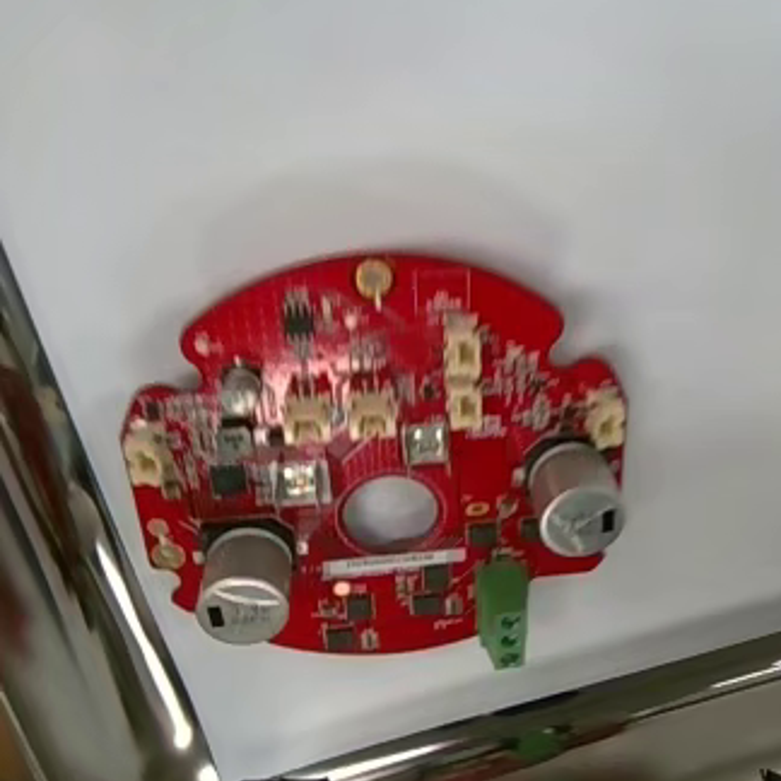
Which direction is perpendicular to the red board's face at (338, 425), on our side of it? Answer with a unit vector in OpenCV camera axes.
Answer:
[0.04, 0.51, -0.86]
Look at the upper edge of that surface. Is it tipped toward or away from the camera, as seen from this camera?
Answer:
Toward
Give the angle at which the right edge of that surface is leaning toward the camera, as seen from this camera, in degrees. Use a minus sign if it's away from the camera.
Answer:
0
